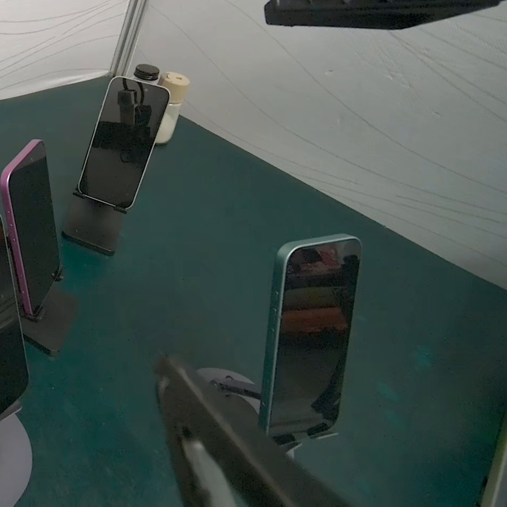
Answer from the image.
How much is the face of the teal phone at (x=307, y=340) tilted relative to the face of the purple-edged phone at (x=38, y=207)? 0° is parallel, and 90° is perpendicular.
44 deg
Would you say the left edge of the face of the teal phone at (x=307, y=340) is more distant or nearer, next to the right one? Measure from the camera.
nearer
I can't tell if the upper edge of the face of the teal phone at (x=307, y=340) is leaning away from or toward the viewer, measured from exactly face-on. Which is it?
toward the viewer
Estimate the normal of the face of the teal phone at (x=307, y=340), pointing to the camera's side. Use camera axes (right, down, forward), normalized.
[0.72, 0.32, -0.61]
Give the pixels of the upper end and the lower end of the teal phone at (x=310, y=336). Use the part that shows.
(x=321, y=230) and (x=297, y=452)
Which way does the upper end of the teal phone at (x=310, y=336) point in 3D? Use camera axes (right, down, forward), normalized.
[0.11, -0.93, -0.36]
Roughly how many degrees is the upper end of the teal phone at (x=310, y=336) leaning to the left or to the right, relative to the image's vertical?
6 deg to the right
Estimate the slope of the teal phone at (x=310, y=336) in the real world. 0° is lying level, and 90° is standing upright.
62 deg
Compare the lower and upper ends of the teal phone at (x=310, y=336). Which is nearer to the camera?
the upper end
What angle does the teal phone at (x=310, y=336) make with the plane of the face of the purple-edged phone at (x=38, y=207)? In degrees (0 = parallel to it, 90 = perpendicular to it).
6 deg
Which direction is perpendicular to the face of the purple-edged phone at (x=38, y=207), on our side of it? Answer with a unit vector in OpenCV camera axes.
[0.98, 0.20, 0.09]
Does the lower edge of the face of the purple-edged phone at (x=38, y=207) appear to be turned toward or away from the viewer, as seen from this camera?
away from the viewer
